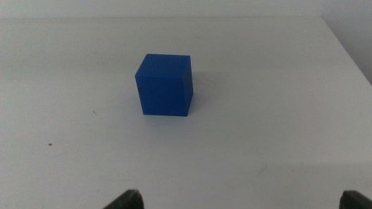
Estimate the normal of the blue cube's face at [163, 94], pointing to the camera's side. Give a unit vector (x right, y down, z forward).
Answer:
(-0.12, 0.62, -0.77)
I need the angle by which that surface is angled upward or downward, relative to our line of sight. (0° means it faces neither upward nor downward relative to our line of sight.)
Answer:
37° down
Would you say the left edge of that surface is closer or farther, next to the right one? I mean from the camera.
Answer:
farther
